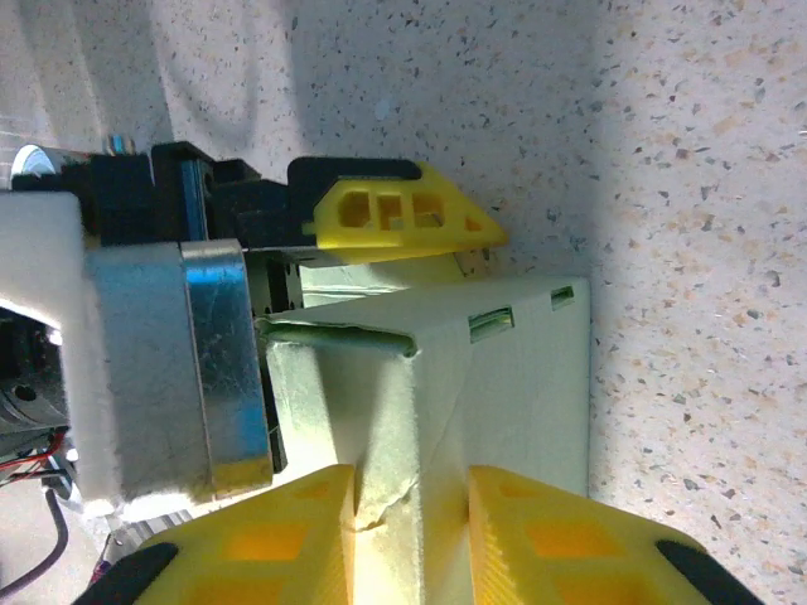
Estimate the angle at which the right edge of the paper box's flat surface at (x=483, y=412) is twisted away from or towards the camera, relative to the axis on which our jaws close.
54 degrees away from the camera
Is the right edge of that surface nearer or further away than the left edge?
further away
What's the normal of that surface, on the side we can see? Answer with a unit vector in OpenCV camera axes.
(0.80, 0.04, -0.60)
